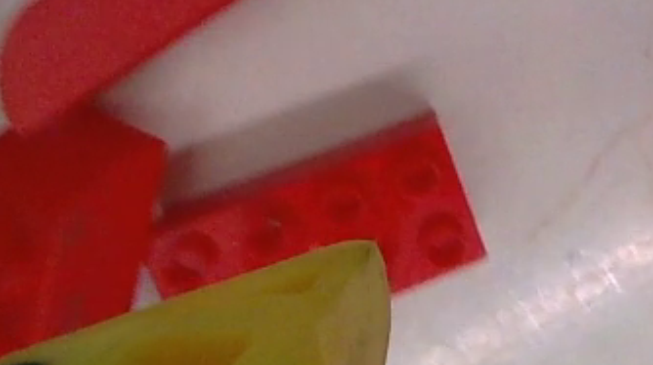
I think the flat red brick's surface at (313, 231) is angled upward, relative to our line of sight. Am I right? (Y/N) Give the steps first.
Normal (right, down, forward): x=-0.02, y=0.31, z=-0.95
Result: N
